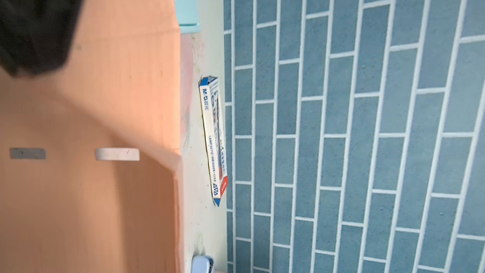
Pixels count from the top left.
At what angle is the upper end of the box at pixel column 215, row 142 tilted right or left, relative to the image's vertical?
Left by 6°

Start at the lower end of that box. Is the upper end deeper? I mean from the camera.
No

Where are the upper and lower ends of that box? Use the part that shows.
column 208, row 76 and column 221, row 205

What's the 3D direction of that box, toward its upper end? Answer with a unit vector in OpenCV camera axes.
[-0.08, -0.94, -0.32]

